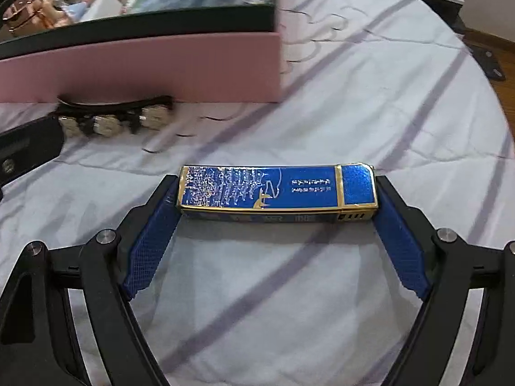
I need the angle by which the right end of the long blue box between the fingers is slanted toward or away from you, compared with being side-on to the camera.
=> Toward by 4 degrees.
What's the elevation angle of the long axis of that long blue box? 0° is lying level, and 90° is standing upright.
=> 3 degrees.
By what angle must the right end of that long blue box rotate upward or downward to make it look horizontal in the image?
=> 0 degrees.
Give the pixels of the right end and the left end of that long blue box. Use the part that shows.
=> (379, 188) and (177, 190)
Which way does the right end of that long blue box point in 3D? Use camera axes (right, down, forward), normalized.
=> (0.99, 0.00, -0.13)
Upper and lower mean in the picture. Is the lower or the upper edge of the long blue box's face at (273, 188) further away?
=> Upper.
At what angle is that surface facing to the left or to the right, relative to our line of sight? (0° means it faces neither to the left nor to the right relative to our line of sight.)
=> Left by 5 degrees.
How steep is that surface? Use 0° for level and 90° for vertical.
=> 3 degrees.
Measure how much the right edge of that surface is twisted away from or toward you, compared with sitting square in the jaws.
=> Toward by 5 degrees.
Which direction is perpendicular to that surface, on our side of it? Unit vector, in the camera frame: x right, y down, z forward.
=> (-0.12, -0.37, -0.92)
